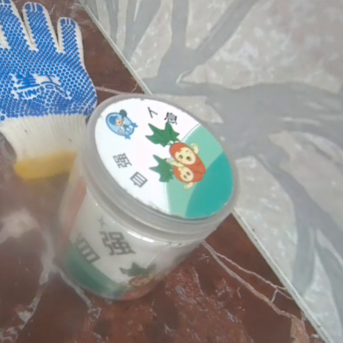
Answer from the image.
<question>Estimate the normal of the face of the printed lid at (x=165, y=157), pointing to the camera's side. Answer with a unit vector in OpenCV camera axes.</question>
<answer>[0.44, -0.63, -0.64]</answer>
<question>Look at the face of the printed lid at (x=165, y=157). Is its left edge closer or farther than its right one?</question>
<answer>closer</answer>
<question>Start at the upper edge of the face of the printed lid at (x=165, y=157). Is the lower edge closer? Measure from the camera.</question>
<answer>yes</answer>
